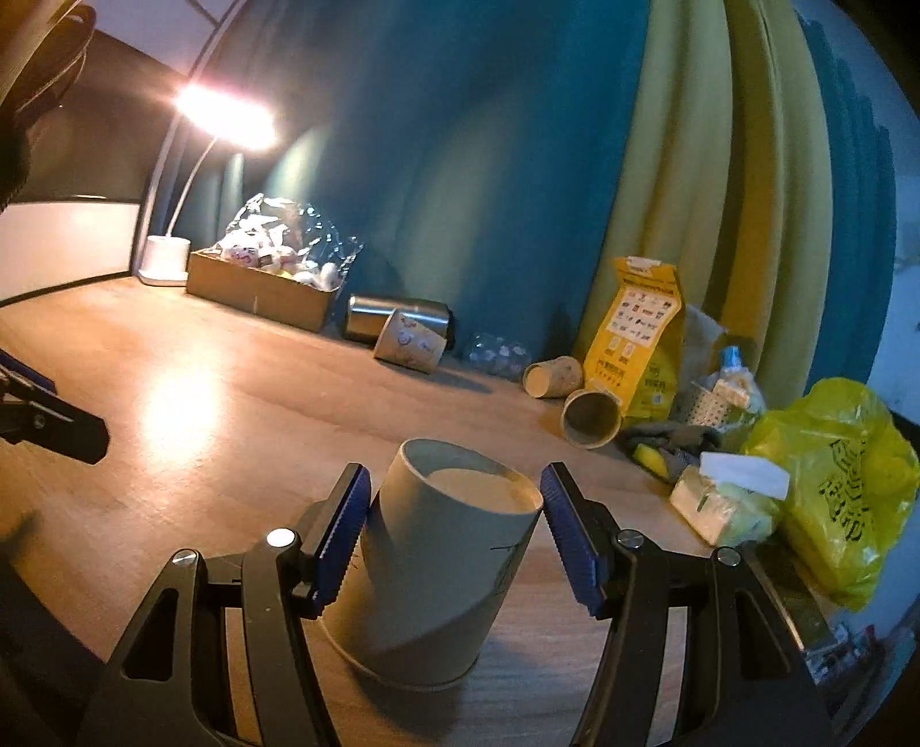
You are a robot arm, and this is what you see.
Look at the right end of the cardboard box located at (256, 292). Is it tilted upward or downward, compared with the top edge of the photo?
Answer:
Down.
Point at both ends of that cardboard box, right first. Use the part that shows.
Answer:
(328, 316) and (184, 270)
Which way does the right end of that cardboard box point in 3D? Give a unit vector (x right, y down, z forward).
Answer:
[0.92, 0.31, 0.25]
